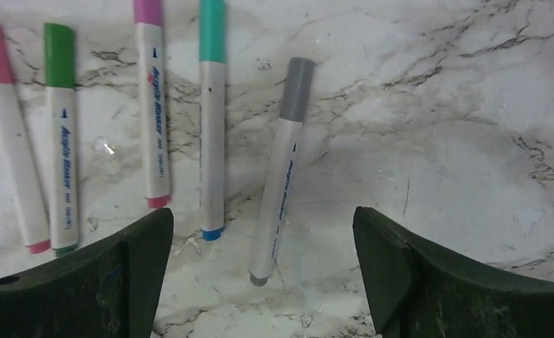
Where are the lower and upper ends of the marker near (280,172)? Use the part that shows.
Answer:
(257,285) and (304,58)
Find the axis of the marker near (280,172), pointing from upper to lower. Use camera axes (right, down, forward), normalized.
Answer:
[-0.19, 0.95, 0.24]
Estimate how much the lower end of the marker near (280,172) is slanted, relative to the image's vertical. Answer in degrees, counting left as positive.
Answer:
11
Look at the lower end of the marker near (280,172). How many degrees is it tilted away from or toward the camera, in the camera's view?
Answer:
16° away from the camera
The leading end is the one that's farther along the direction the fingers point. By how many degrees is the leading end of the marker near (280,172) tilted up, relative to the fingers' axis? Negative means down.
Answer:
54
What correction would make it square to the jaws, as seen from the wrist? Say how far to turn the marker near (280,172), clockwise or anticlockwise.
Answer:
turn it 14° anticlockwise
